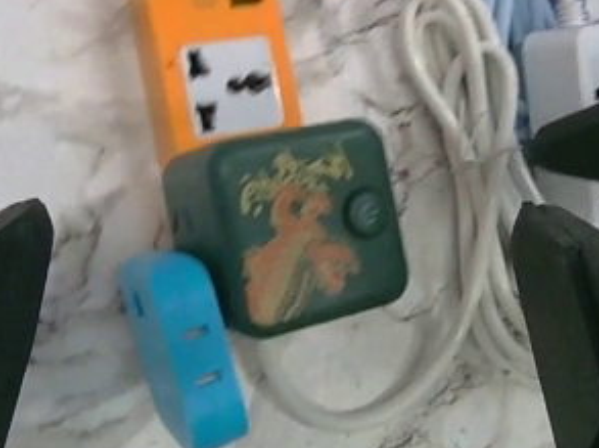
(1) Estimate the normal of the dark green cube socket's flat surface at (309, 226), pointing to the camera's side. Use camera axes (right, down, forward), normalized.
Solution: [0.40, -0.03, -0.92]
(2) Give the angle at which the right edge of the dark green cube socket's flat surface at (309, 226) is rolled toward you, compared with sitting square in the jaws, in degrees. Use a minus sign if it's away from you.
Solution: -25
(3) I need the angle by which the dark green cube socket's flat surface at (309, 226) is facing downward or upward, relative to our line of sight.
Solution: 2° up
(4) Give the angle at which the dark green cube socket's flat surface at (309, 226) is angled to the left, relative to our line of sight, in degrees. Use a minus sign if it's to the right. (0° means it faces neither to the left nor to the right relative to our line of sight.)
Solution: -24
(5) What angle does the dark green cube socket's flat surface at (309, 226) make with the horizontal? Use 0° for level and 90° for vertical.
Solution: 5°
